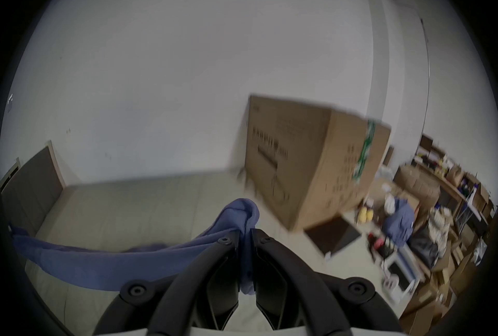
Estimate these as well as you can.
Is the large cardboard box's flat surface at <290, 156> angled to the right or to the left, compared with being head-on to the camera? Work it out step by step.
Normal (right, down, forward): [-0.94, 0.08, -0.34]
Result: left
